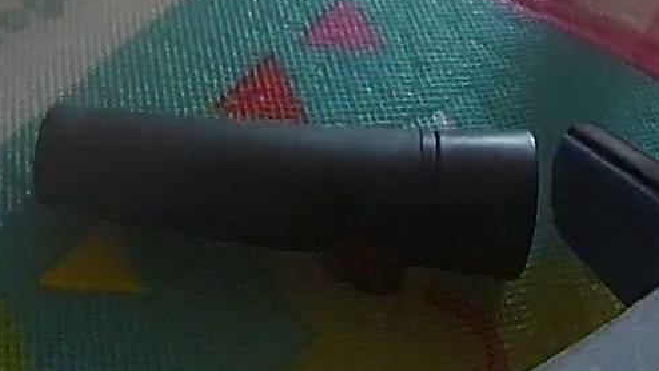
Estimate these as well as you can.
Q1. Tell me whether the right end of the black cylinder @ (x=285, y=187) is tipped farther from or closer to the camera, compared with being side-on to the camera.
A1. closer

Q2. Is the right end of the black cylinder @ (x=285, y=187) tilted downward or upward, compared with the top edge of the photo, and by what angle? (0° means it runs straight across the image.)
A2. down by 6 degrees

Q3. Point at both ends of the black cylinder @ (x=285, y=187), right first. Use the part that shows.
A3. (x=537, y=207) and (x=34, y=153)

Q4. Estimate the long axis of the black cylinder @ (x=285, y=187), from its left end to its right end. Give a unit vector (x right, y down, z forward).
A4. [0.98, 0.10, -0.17]

